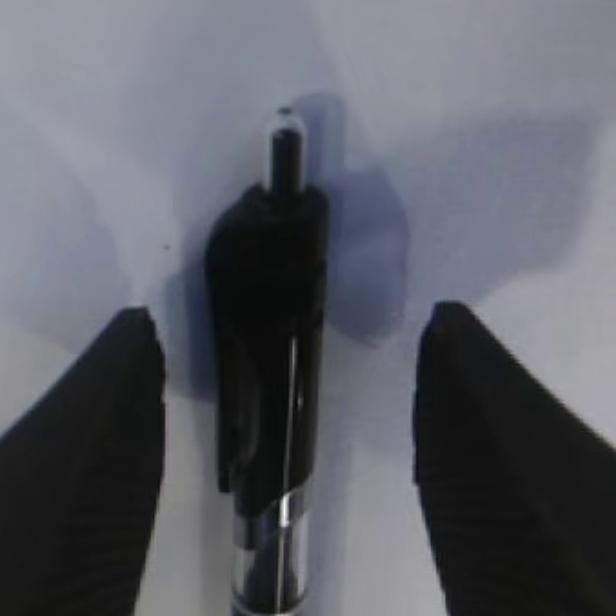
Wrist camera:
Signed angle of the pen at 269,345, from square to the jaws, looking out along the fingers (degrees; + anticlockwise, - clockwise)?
-2
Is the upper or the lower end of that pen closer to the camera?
upper
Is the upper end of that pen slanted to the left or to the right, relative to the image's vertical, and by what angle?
2° right
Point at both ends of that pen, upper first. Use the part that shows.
278,109 and 258,615
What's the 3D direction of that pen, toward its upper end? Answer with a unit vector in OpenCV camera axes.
x=0.05, y=-0.87, z=-0.49
